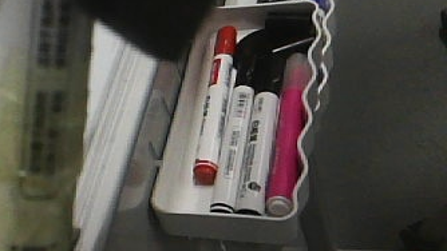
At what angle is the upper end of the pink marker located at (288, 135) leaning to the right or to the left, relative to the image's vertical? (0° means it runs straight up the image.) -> Right by 8 degrees.
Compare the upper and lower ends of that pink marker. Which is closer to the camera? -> Lower.
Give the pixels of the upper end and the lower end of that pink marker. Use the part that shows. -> (299, 53) and (277, 216)
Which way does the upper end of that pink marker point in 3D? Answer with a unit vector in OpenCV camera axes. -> x=0.15, y=-0.74, z=0.65
